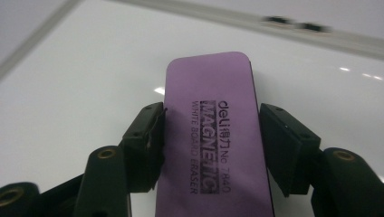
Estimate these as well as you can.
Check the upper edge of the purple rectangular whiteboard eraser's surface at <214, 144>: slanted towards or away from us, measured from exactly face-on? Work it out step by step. Normal (right, down, forward): (-0.16, -0.39, -0.91)
Result: away
